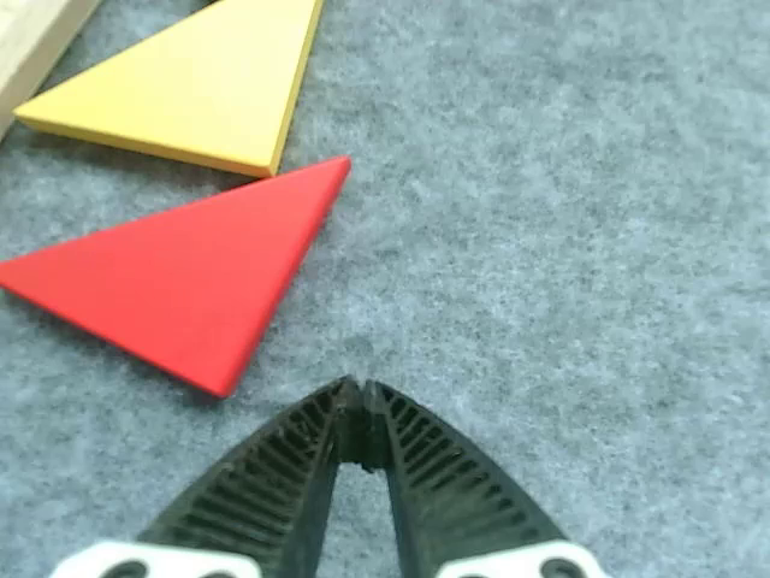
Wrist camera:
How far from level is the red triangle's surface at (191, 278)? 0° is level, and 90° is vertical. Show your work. Normal (right, down, forward): (0.02, -0.18, -0.98)
Up: (0.02, -0.17, -0.98)
Result: 1 degree
